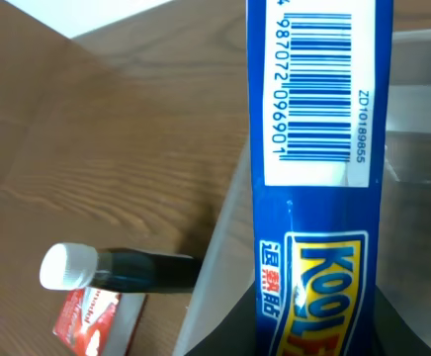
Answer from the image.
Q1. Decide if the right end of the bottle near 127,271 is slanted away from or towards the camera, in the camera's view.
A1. away

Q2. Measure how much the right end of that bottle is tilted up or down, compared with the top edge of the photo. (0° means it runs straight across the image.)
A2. down by 5°

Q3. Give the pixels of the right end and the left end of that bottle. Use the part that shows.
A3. 198,277 and 41,264

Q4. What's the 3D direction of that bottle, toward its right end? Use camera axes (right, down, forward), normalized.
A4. [0.79, 0.30, 0.53]

